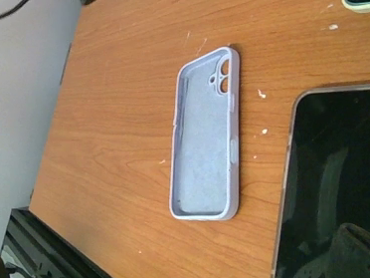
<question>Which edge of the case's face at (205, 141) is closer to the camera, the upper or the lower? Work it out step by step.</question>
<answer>Normal (right, down, forward): (-0.76, -0.21, -0.61)
Result: Lower</answer>
